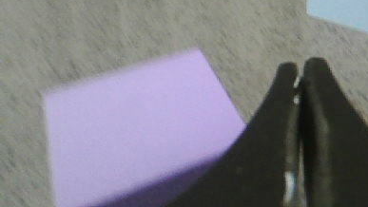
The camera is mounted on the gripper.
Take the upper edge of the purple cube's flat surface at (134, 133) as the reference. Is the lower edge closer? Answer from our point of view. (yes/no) yes
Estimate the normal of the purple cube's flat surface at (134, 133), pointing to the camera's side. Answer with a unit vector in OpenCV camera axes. (-0.13, -0.75, -0.65)
